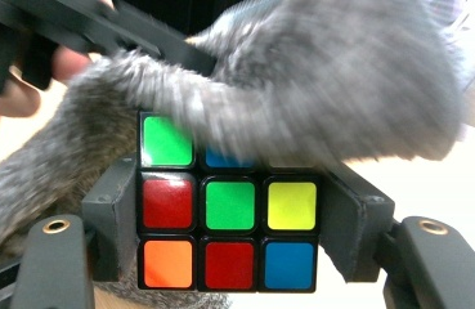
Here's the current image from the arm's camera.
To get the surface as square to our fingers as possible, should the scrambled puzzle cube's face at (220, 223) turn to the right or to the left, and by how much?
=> turn it right by 2 degrees
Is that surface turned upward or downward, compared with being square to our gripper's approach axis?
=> up
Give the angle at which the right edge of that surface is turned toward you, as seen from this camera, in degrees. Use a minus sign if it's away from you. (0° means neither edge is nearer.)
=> -3
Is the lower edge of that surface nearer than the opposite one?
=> no
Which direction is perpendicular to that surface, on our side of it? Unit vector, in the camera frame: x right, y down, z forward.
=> x=0.10, y=0.10, z=-0.99
